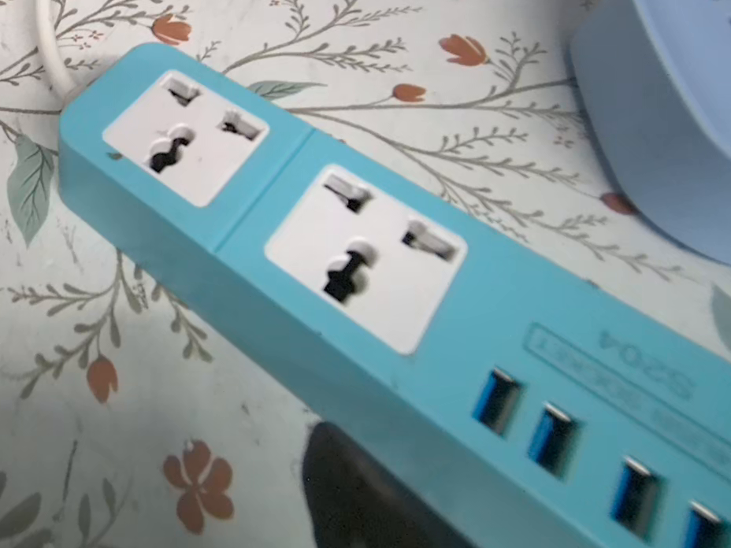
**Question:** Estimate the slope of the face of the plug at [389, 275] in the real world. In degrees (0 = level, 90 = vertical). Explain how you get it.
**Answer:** Normal (right, down, forward): [0.36, -0.45, -0.82]
Up: [0.37, -0.45, -0.81]
Result: 1 deg

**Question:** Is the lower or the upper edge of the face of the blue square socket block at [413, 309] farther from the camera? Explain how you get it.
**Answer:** Normal (right, down, forward): [0.37, -0.45, -0.82]
Result: the upper edge

